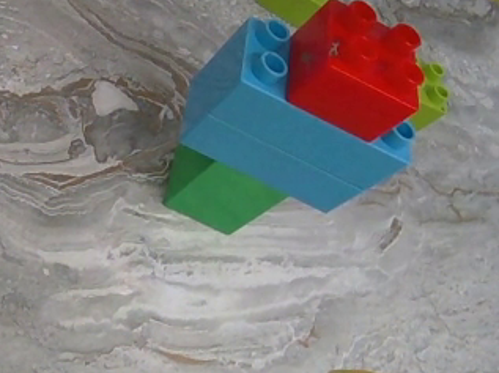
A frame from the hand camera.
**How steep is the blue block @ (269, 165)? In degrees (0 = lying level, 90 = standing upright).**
6 deg

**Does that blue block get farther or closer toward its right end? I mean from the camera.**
Farther

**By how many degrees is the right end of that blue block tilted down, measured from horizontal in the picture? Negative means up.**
26

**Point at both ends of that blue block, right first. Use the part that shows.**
(353, 206) and (191, 128)

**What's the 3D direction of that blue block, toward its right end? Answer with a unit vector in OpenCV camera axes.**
(0.86, 0.44, 0.28)

